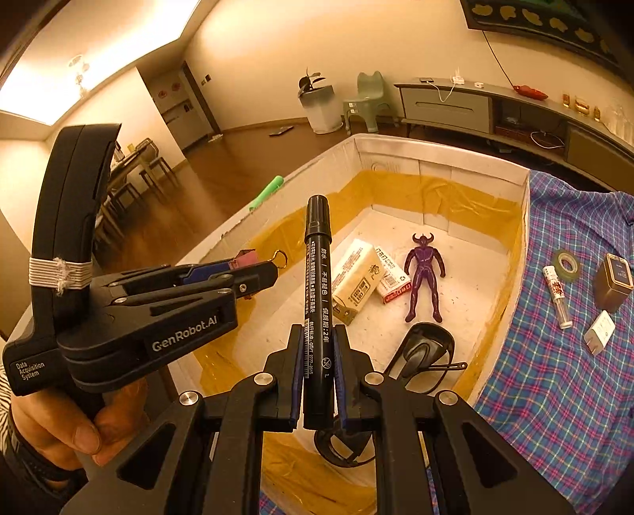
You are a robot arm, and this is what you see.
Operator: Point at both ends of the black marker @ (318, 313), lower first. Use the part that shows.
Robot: (318, 430) and (318, 194)
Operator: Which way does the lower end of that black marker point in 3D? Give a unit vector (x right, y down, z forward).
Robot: x=0.00, y=0.86, z=-0.52
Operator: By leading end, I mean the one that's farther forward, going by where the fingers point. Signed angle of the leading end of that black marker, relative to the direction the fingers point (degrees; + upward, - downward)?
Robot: 47
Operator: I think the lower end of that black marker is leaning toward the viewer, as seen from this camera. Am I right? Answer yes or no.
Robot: Yes.
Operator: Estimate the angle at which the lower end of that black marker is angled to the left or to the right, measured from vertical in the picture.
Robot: 0°.
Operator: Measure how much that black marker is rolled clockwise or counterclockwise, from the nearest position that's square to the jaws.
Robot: 0°.
